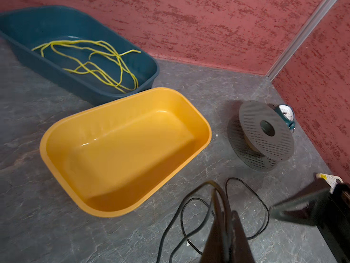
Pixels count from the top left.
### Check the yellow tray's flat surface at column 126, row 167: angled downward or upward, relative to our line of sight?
up

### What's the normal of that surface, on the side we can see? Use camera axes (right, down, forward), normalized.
(0.24, -0.55, -0.80)

